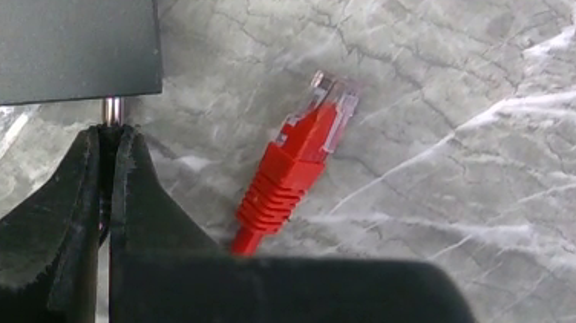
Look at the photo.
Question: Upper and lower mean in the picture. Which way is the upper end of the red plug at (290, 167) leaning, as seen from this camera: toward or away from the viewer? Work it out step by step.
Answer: Ends: upper (347, 80); lower (234, 253)
Axis, lower to upper (right, down, forward): x=0.53, y=-0.82, z=-0.23
Result: Toward

